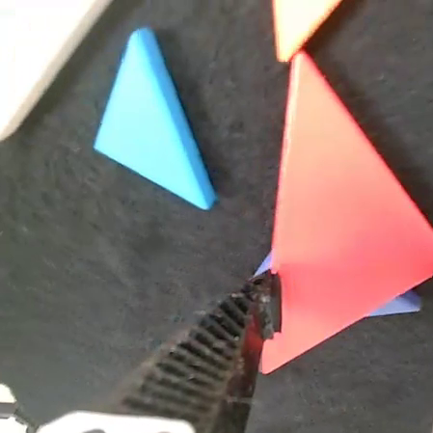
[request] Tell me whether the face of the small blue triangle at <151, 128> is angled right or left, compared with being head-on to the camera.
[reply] Left
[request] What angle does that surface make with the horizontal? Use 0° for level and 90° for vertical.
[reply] 2 degrees
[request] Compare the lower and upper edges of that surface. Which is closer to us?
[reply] The upper edge
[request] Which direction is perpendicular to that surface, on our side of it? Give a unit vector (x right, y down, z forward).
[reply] [-0.35, 0.51, -0.79]
